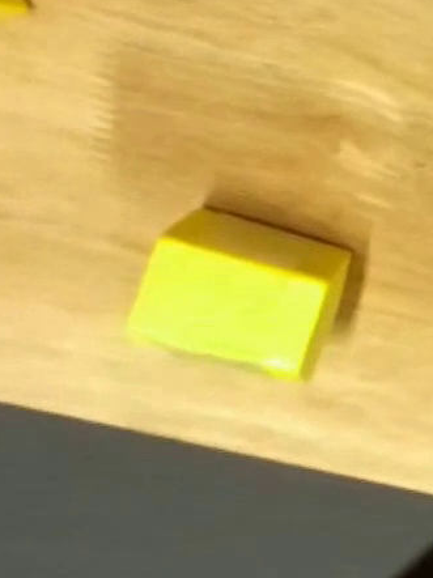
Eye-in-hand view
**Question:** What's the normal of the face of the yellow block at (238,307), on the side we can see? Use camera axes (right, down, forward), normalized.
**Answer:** (-0.27, 0.11, -0.96)

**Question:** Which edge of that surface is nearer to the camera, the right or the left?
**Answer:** right

